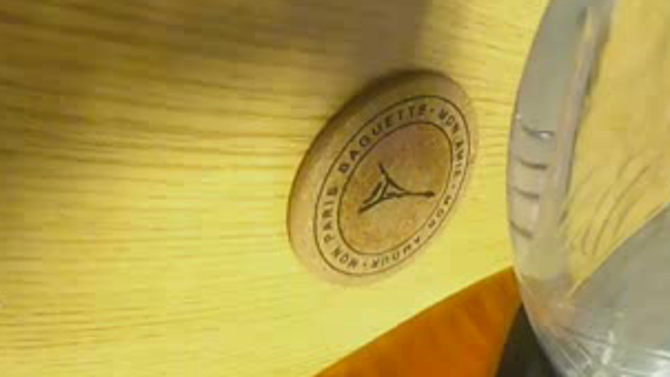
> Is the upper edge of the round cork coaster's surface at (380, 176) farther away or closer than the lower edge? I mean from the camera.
Closer
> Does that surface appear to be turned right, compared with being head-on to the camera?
Yep
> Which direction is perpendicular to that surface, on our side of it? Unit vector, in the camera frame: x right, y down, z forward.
(0.67, 0.41, -0.62)
